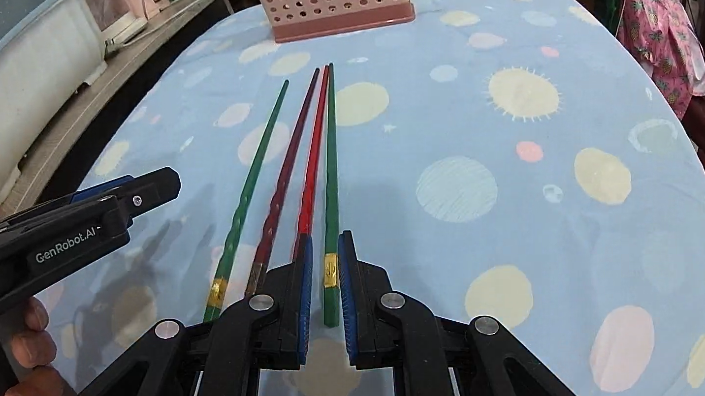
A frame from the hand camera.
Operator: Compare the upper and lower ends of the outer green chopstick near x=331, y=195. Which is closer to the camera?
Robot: The lower end.
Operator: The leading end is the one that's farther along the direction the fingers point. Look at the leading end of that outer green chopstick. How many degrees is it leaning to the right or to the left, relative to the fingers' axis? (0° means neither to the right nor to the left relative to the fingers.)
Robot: To the right by 1°.
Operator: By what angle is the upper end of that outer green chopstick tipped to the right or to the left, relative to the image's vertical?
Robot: 0°.
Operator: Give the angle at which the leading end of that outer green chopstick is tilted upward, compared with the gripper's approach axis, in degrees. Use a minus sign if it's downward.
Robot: 34
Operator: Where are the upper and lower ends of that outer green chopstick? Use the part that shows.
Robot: x=331, y=63 and x=330, y=327
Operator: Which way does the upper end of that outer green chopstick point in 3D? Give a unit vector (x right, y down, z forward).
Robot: (-0.04, -0.81, 0.59)
